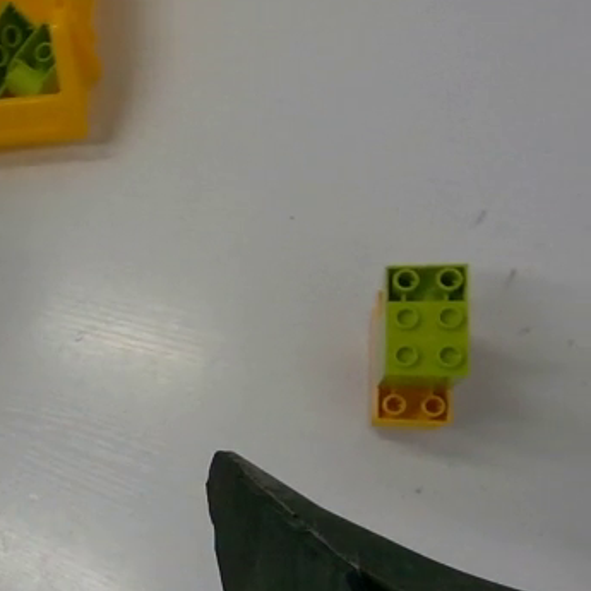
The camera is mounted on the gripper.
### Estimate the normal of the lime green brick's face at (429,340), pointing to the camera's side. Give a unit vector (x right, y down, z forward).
x=0.00, y=-0.24, z=-0.97

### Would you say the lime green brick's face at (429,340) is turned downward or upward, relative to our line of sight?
Up.

